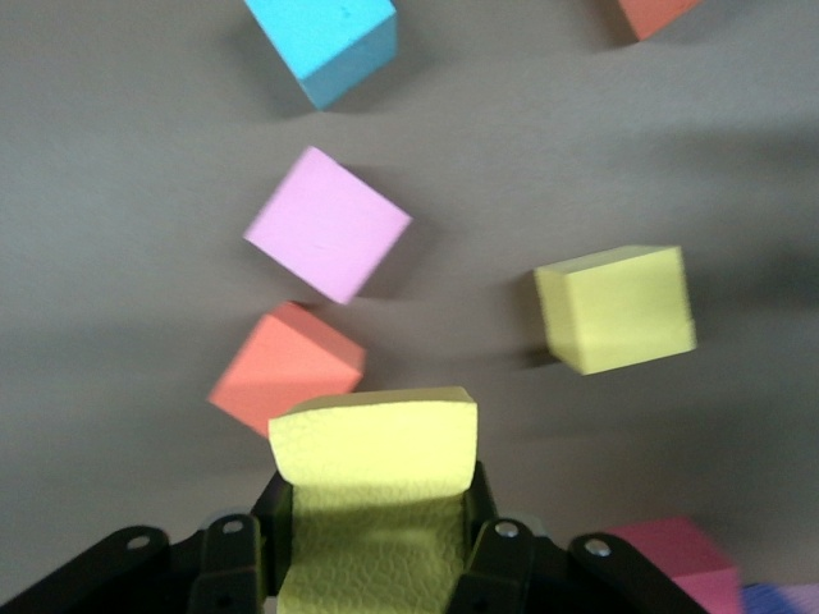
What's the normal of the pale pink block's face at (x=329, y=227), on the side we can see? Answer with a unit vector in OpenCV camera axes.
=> [0.03, 0.15, -0.99]
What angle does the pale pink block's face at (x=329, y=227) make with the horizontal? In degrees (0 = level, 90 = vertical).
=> 1 deg
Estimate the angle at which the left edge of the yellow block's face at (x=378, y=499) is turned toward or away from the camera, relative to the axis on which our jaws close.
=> 3 deg away from the camera
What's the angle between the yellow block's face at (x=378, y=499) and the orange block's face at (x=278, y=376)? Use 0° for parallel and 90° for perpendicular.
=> 14 deg
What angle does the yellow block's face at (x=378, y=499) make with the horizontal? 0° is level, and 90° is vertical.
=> 14 deg
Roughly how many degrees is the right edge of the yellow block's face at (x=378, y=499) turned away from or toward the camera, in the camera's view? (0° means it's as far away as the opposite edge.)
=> 7 deg toward the camera
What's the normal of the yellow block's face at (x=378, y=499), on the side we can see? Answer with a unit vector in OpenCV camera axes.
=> [-0.06, -0.10, -0.99]
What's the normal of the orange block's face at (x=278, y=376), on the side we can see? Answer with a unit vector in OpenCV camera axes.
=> [0.06, 0.12, -0.99]
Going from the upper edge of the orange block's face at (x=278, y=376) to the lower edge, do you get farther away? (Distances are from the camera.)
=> Yes
